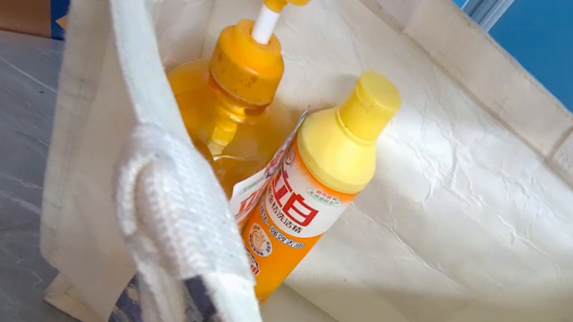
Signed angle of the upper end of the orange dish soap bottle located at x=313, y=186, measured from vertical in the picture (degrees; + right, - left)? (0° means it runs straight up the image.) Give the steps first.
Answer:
Ends: upper x=388, y=79; lower x=242, y=288
Result: 35
